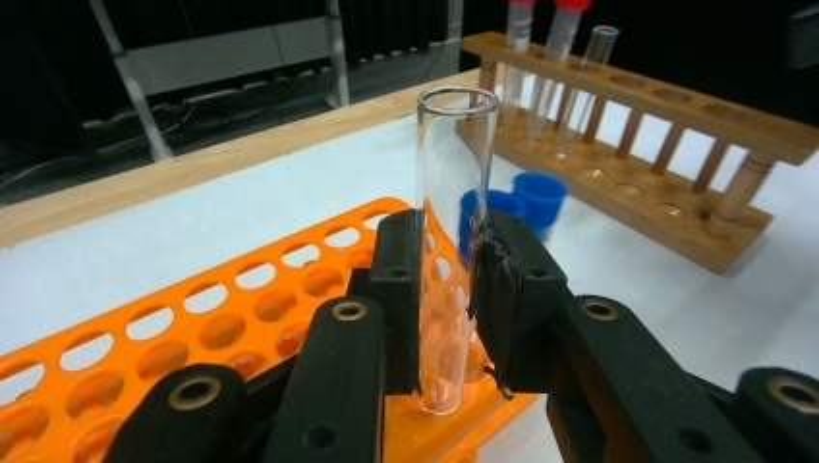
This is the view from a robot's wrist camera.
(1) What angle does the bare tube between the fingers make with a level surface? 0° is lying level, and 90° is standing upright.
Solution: 85 deg
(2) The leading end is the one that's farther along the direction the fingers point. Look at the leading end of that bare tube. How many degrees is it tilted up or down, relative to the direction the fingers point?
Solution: 72 deg down
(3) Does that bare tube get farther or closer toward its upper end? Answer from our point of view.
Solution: Closer
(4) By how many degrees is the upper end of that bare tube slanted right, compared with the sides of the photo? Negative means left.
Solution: 5
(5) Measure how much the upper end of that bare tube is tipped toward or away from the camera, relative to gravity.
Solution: 5 deg away
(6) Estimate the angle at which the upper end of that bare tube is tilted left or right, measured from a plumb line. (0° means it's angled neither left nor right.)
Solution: 0 deg
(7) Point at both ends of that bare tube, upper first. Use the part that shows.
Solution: (466,87) and (438,413)
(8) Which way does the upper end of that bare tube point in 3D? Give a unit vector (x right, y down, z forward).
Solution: (0.01, -0.82, -0.58)
